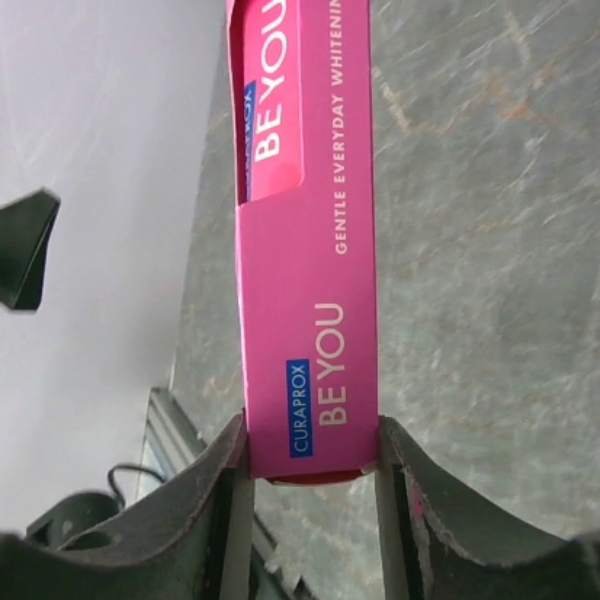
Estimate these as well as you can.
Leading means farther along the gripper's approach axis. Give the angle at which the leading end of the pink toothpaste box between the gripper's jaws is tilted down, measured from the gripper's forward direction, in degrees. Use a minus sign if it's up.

-40

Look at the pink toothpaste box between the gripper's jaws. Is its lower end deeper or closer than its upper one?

Closer.

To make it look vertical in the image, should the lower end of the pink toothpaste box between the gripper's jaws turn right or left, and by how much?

0°.

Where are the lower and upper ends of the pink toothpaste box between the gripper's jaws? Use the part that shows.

x=306, y=483 and x=309, y=0

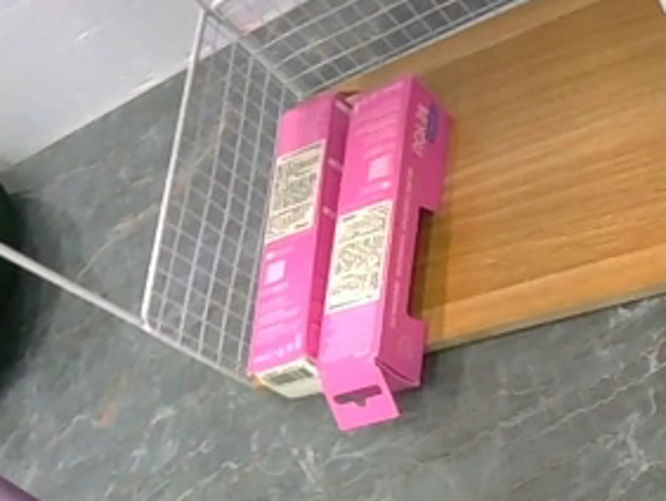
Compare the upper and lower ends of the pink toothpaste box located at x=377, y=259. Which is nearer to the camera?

Lower.

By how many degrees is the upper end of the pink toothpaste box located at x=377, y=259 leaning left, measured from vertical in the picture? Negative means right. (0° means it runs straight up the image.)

-7

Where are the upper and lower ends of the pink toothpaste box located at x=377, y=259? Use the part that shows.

x=399, y=74 and x=358, y=431

